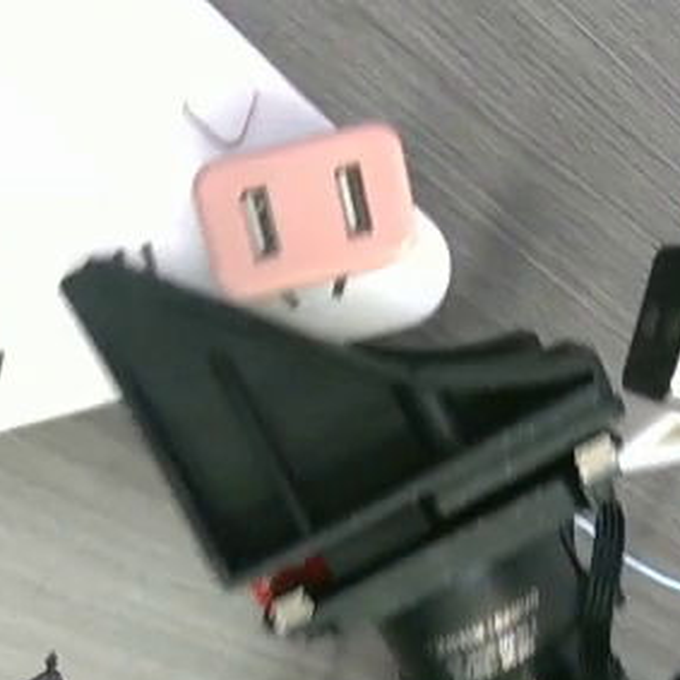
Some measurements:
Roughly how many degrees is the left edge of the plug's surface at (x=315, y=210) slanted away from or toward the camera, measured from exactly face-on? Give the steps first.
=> Normal (right, down, forward): x=0.02, y=0.10, z=-0.99
Result: 0 deg
